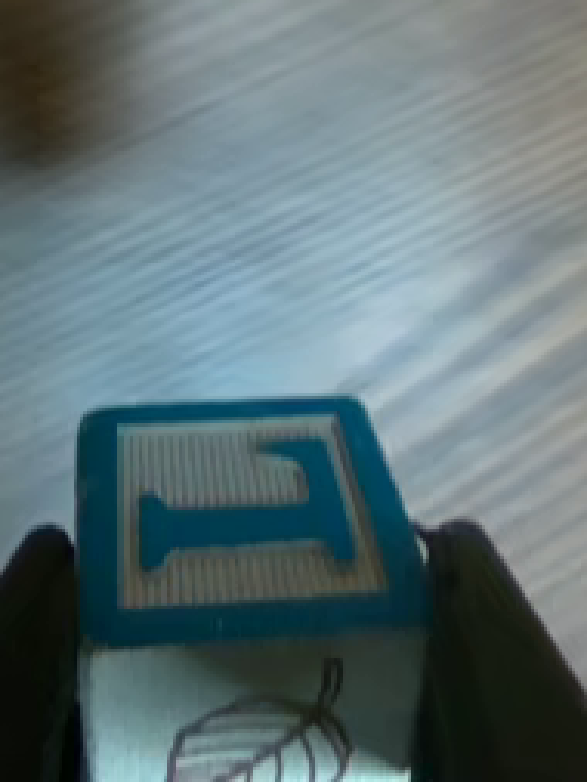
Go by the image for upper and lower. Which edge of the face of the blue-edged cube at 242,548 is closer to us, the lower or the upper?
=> Lower.
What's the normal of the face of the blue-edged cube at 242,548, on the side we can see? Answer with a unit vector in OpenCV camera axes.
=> x=0.04, y=-0.76, z=-0.64
